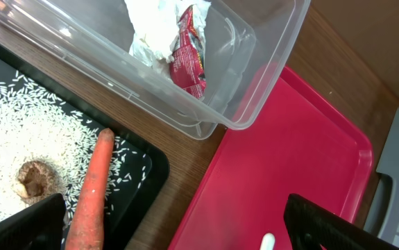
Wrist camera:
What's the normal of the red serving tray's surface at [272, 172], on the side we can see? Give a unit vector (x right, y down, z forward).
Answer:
(0.43, -0.03, -0.90)
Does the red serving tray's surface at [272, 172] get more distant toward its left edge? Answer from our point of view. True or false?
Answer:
false
